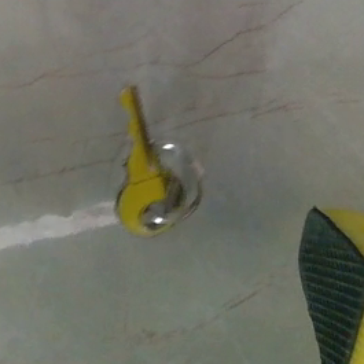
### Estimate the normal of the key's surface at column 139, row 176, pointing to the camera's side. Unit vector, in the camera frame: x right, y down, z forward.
(0.01, 0.42, -0.91)

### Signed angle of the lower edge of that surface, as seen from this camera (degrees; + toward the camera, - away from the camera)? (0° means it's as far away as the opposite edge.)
-24

